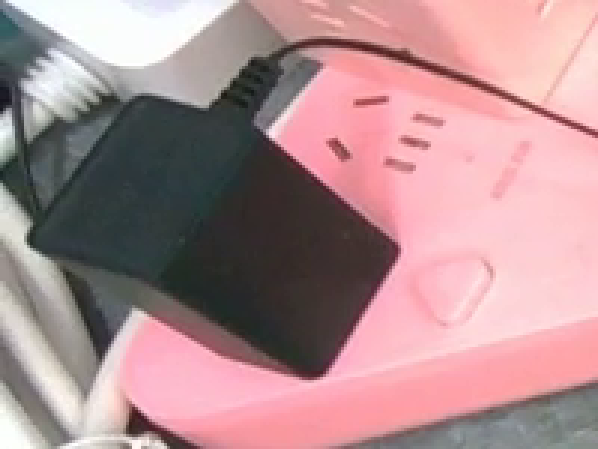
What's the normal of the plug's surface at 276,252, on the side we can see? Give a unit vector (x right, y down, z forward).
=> (0.74, 0.25, -0.62)
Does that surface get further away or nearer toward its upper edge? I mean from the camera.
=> nearer
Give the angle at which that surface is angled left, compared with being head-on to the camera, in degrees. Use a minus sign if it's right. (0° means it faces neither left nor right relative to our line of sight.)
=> -50
